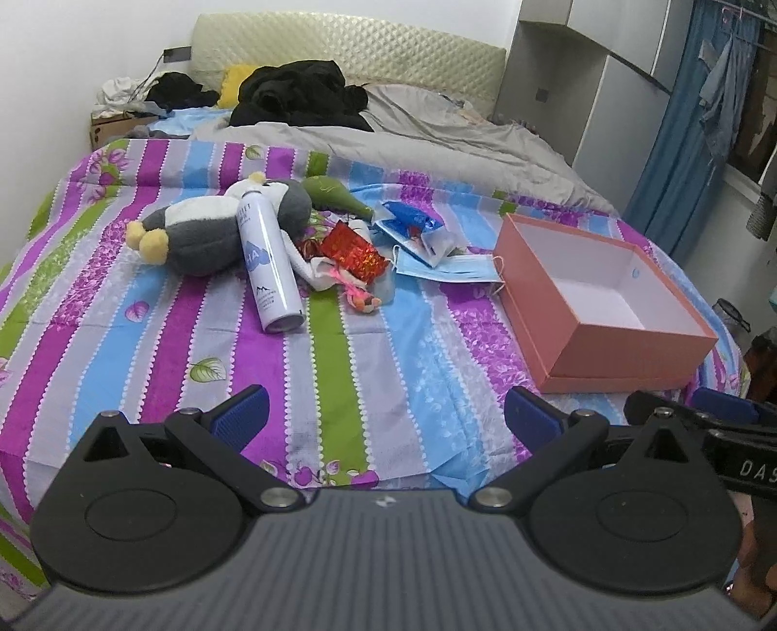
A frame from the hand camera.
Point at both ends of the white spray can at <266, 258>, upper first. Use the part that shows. <251, 184> and <286, 332>
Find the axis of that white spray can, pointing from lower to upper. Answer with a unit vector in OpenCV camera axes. x=-0.35, y=-0.89, z=0.30
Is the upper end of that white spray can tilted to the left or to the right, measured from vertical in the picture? Left
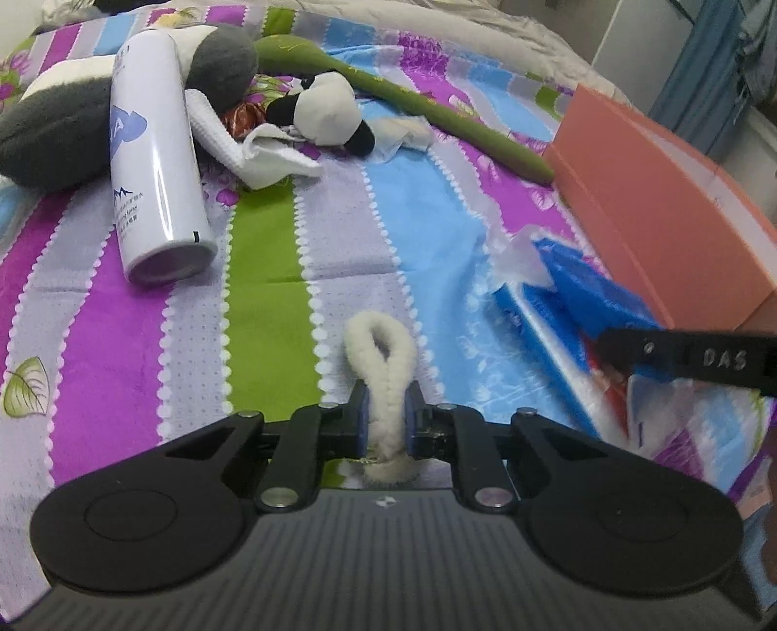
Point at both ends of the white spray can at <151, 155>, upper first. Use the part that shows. <148, 30> and <173, 281>
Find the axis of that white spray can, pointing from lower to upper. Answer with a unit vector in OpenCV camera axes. x=-0.38, y=-0.92, z=0.05
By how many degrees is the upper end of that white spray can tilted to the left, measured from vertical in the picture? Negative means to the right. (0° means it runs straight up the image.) 6
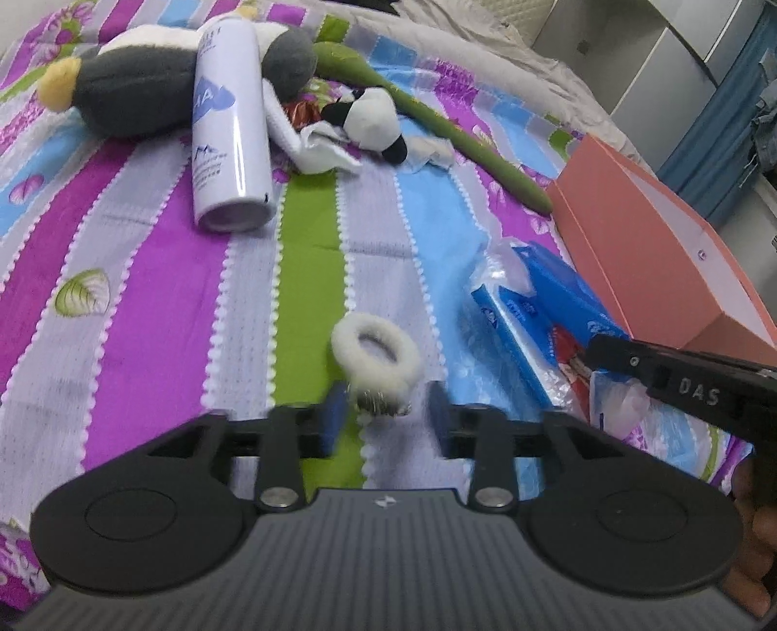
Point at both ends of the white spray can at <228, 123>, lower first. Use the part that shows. <235, 233> and <231, 14>
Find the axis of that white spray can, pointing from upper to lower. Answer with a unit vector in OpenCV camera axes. x=0.22, y=0.97, z=-0.08
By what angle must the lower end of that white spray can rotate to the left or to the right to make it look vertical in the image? Turn it 1 degree left
